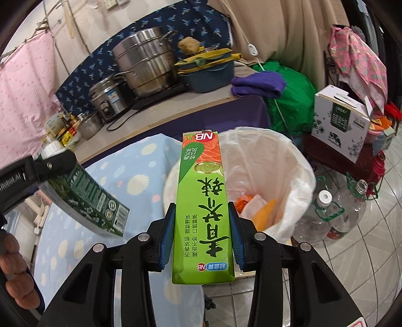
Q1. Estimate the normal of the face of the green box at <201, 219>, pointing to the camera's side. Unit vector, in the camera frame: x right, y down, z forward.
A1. [-0.07, -0.66, -0.75]

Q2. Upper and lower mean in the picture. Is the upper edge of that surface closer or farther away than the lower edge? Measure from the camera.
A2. farther away

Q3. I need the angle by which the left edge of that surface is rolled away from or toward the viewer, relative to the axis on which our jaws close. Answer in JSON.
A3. {"direction": "away", "degrees": 4}

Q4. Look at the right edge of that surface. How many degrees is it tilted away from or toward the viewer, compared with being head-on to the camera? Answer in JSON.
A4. {"direction": "toward", "degrees": 4}

